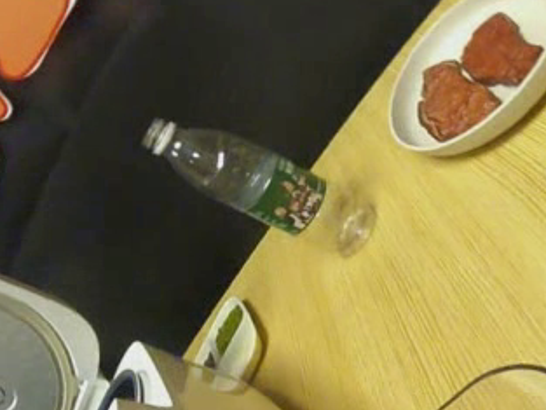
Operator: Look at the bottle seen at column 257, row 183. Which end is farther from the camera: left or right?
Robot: right
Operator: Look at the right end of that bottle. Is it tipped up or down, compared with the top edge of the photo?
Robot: down
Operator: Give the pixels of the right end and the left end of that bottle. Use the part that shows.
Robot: column 368, row 235 and column 145, row 132
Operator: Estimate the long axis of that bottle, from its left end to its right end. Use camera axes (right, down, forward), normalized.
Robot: x=0.85, y=0.45, z=0.26
